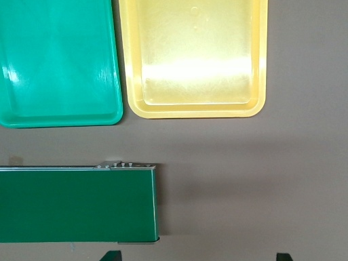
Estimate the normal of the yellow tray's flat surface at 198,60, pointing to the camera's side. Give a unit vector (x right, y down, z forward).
[-0.15, 0.12, -0.98]
